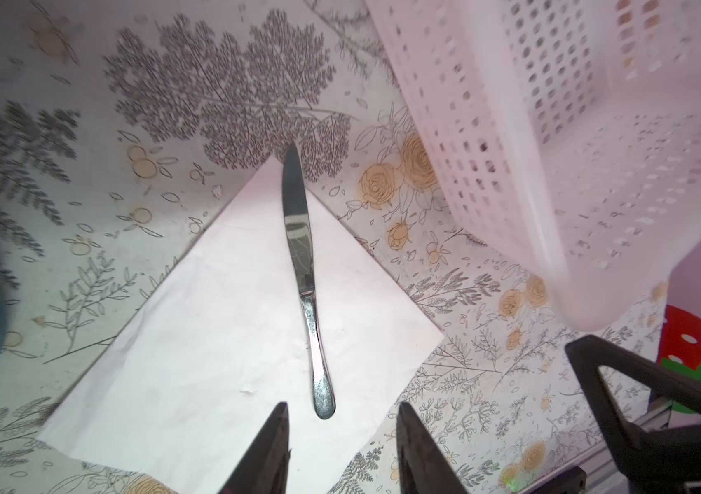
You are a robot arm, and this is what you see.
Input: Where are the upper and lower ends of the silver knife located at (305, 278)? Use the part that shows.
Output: (286, 142) and (326, 419)
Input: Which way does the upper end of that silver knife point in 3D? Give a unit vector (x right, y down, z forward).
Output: [-0.11, -0.97, -0.20]
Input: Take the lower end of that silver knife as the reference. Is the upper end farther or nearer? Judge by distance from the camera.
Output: nearer
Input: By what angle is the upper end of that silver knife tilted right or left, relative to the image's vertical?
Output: left by 8 degrees
